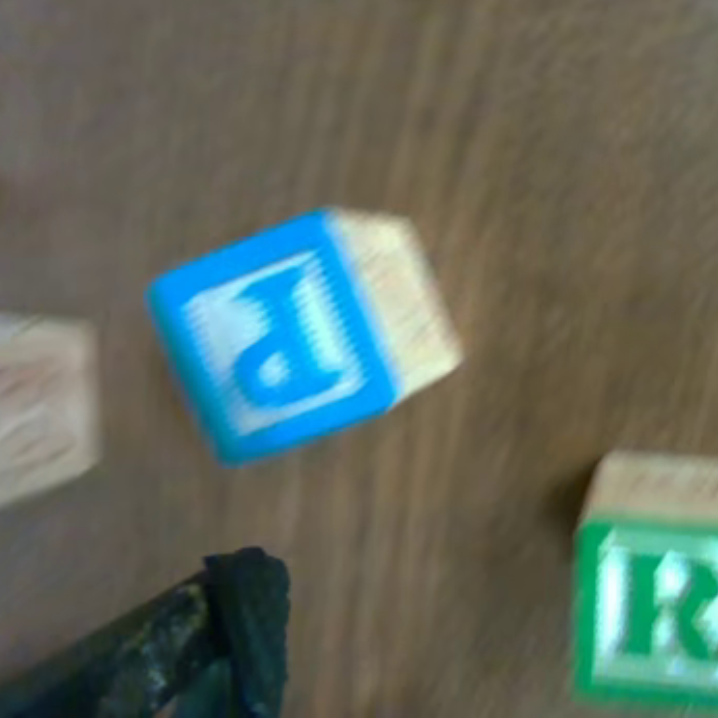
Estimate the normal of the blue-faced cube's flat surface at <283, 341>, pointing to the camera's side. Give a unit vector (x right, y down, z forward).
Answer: x=-0.40, y=0.15, z=-0.90
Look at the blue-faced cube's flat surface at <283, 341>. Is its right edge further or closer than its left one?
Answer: closer
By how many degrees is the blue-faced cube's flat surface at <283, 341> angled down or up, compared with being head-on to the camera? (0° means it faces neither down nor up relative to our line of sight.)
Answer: down by 8 deg
